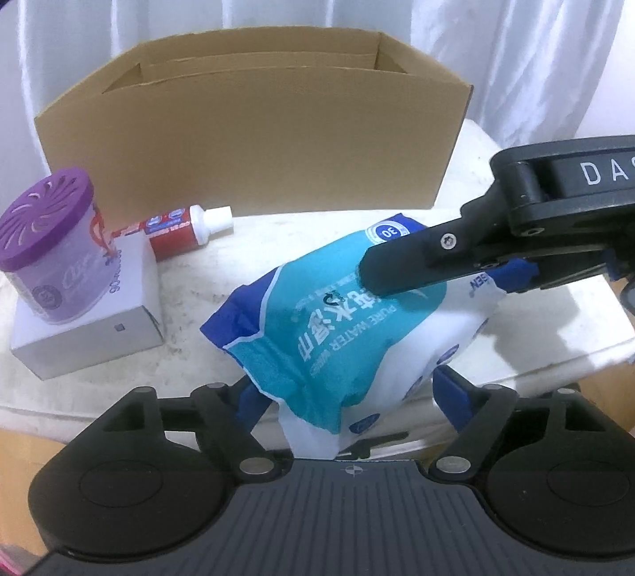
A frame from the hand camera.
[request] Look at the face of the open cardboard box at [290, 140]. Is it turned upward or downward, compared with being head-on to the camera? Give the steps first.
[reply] Normal (right, down, forward): x=0.12, y=0.80, z=-0.59
Result: downward
